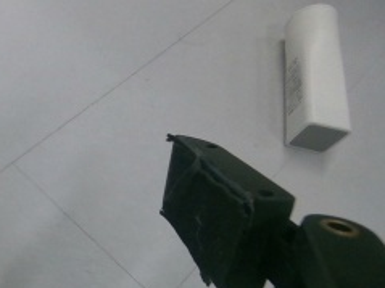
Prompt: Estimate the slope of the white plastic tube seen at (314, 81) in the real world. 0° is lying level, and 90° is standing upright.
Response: 4 deg

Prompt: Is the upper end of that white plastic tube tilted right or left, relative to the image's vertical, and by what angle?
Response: 1 deg left

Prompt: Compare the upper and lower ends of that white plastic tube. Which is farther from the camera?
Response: Upper

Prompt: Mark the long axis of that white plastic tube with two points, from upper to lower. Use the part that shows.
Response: (313, 5) and (315, 151)

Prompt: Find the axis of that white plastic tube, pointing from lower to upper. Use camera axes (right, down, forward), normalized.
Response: (0.09, -0.81, 0.58)

